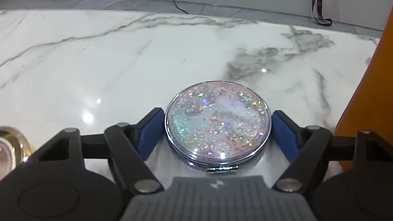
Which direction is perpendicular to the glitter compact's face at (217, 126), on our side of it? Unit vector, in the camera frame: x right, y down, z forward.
(-0.04, -0.54, -0.84)
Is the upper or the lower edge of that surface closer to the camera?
lower
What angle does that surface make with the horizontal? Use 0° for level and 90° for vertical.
7 degrees
